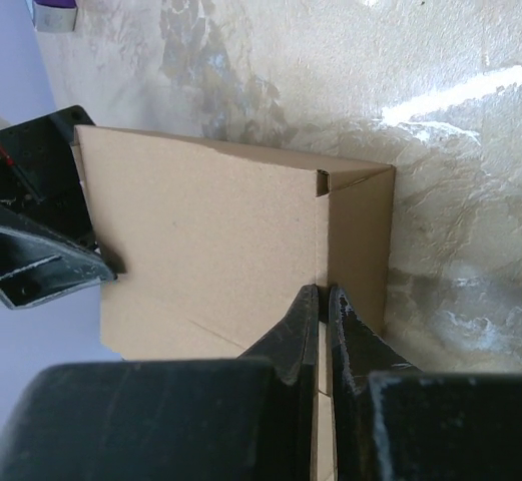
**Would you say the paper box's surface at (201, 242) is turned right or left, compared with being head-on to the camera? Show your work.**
Normal (right, down, forward): [-0.71, 0.23, -0.66]
Result: Left.

